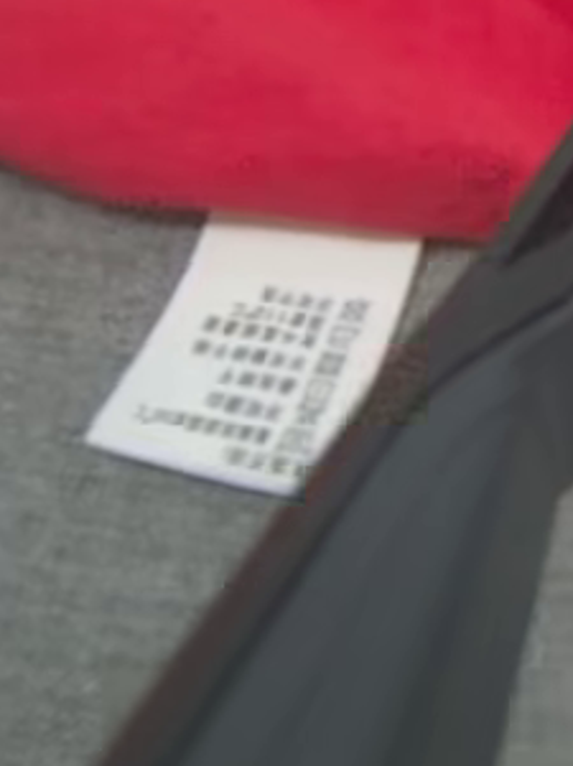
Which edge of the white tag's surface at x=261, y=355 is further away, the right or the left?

Left

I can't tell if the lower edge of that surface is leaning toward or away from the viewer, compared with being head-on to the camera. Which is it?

Toward

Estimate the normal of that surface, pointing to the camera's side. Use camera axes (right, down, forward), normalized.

[-0.27, -0.32, -0.91]

